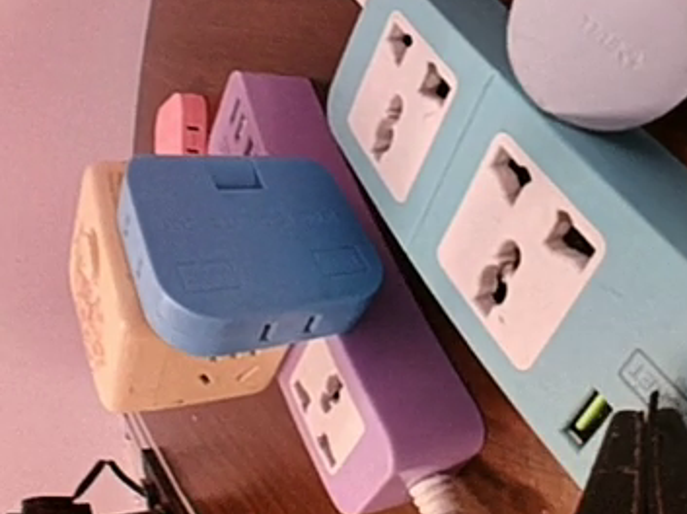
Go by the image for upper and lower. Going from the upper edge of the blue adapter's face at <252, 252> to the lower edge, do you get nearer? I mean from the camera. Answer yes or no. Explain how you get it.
Normal (right, down, forward): [0.36, -0.66, -0.66]
Result: yes
